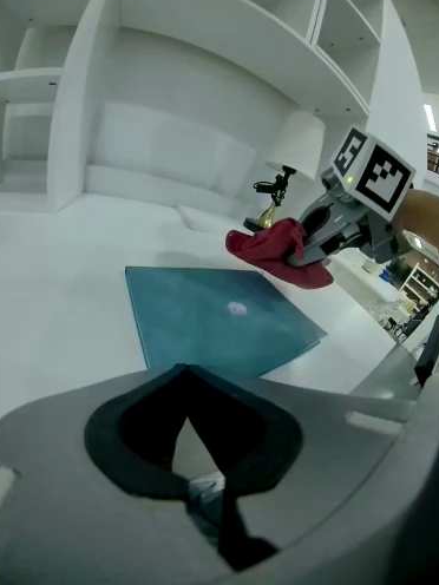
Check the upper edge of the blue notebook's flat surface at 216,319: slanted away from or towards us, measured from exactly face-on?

Away.

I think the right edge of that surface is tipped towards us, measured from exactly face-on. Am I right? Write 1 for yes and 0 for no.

0

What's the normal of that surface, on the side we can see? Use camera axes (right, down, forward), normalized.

x=0.37, y=-0.77, z=-0.52

